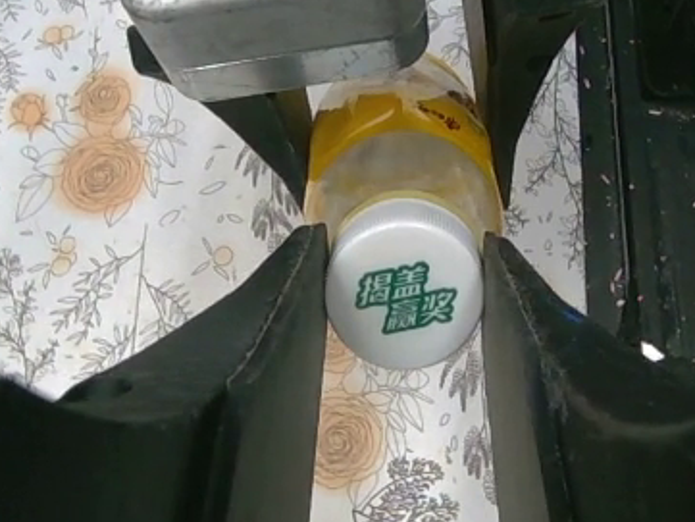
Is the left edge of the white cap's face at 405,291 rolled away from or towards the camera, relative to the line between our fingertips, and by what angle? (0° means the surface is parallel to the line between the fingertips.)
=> 2 deg towards
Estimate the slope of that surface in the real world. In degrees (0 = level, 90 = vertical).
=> 42 deg
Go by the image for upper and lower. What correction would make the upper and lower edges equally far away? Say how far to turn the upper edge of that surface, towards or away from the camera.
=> Turn it 29 deg away from the camera
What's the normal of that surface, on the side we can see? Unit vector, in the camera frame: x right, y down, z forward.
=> x=-0.05, y=0.45, z=-0.89
